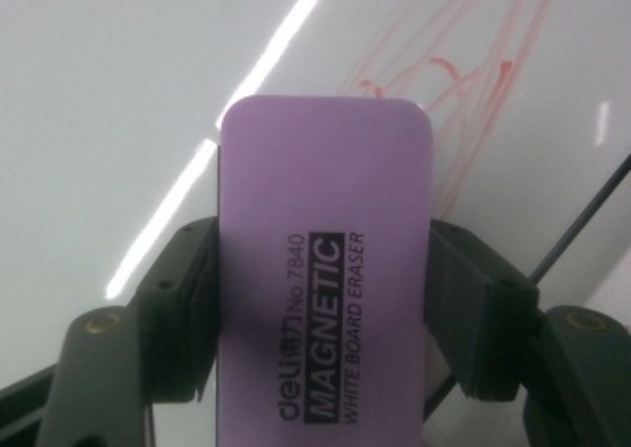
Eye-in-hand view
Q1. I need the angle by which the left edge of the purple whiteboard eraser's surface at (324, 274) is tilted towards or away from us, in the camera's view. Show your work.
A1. Normal (right, down, forward): x=0.08, y=0.01, z=-1.00
Result: Towards us by 6°

